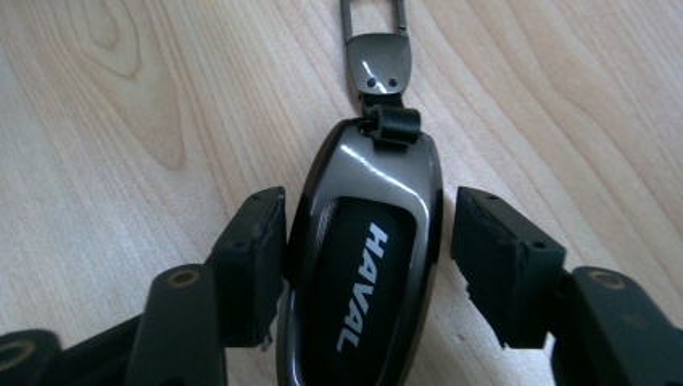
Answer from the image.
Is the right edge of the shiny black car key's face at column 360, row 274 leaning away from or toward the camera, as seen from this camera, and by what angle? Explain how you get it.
Normal (right, down, forward): x=-0.09, y=-0.02, z=-1.00
Result: toward the camera by 3 degrees

